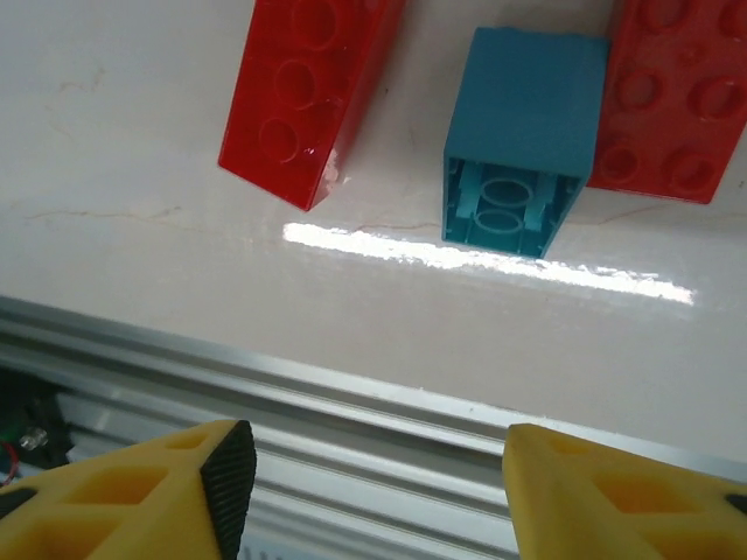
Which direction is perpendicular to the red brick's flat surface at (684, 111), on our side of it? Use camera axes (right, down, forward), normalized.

x=-0.27, y=0.42, z=-0.87

